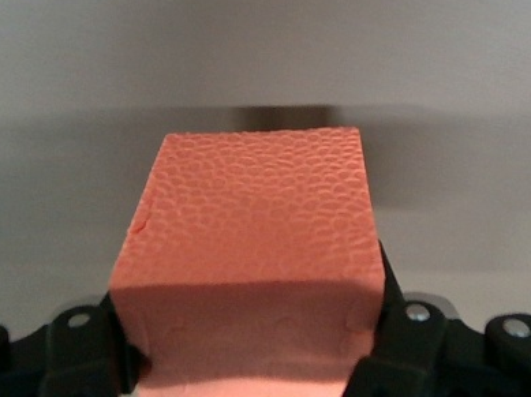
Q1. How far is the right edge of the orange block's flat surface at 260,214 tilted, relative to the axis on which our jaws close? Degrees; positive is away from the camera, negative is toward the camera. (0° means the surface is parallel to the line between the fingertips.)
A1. -2

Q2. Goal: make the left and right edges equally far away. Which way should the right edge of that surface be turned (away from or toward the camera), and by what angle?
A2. Turn it away from the camera by 6 degrees

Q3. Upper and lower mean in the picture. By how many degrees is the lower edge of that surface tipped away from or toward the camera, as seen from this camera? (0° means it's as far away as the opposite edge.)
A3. Toward the camera by 50 degrees

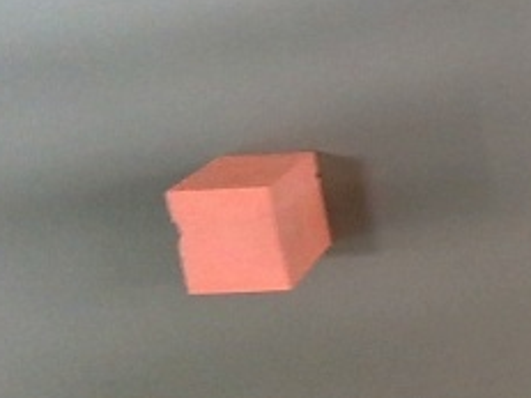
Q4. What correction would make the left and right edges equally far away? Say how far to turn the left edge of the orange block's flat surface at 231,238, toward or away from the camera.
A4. Turn it toward the camera by 26 degrees

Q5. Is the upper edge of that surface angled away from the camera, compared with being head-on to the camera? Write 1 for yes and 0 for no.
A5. 0

